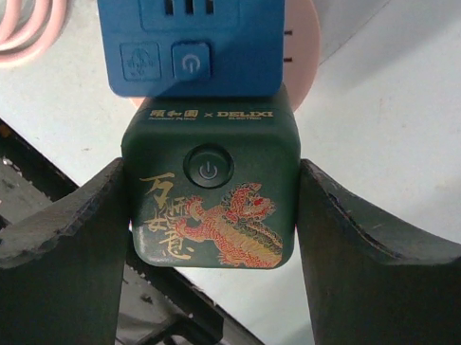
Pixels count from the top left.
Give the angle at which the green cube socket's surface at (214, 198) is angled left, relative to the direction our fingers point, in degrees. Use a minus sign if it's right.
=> 3
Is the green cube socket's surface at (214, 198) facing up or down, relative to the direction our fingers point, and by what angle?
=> up by 31 degrees
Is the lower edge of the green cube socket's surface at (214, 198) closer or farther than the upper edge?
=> farther
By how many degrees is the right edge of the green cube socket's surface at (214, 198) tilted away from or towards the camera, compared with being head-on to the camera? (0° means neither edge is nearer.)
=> towards by 4 degrees
